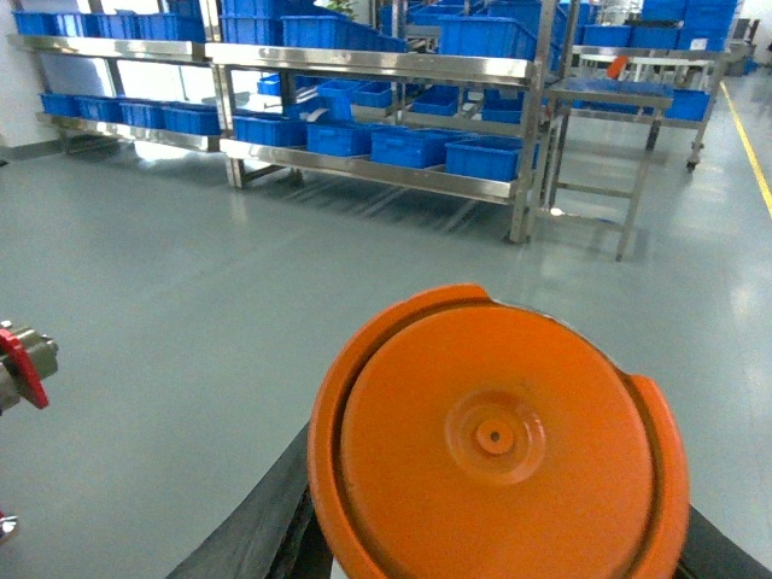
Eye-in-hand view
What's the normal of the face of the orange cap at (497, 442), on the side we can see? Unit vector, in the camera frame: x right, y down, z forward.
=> (-0.01, -0.21, -0.98)
